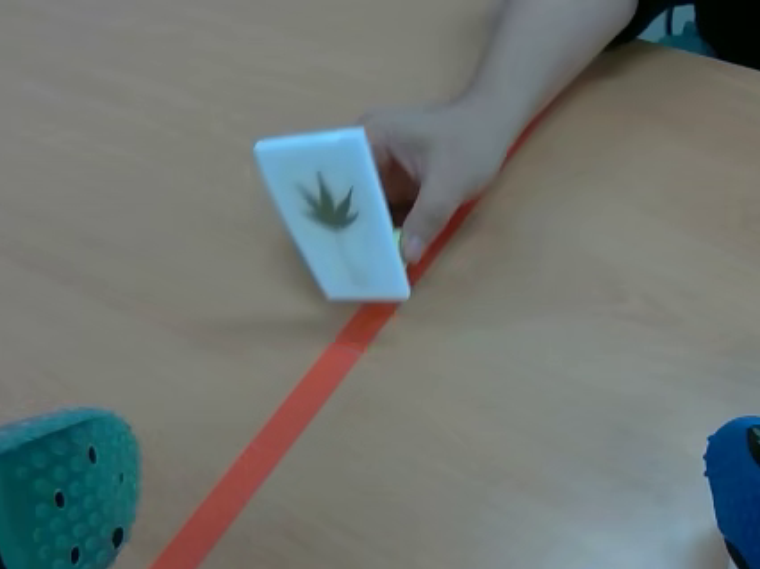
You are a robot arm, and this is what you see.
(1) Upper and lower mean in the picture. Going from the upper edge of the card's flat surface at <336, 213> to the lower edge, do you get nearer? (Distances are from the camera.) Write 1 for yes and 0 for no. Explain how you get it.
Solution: Normal (right, down, forward): x=-0.17, y=0.65, z=-0.74
Result: 0
